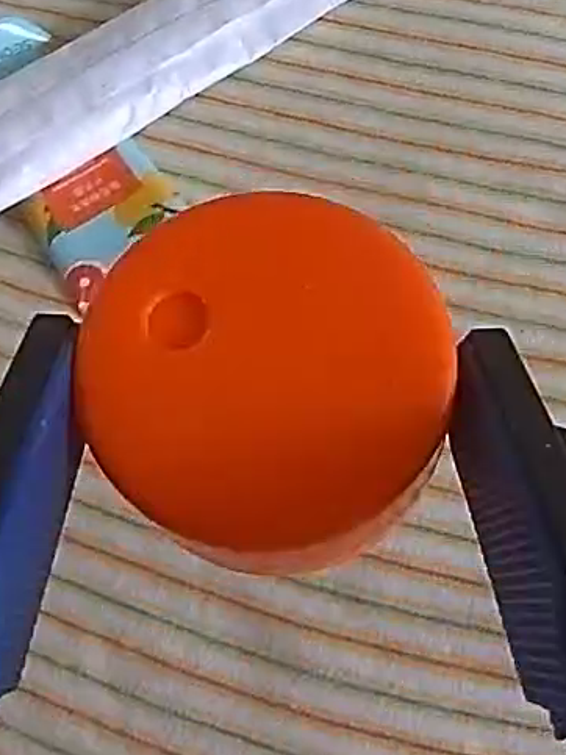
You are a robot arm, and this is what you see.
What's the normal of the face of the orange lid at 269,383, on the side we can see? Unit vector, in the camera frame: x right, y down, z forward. (-0.09, -0.16, -0.98)
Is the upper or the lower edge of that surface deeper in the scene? The upper edge.
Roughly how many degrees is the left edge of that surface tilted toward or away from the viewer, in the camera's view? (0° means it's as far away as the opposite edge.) 6 degrees away from the viewer.
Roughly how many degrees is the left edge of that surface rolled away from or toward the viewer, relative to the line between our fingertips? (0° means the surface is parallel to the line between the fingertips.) 7 degrees away from the viewer.
